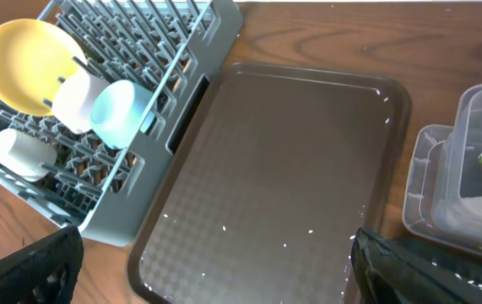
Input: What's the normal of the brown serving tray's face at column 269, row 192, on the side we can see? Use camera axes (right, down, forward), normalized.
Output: [-0.27, -0.39, -0.88]
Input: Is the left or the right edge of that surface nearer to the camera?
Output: right
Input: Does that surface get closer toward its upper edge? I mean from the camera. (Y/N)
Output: N
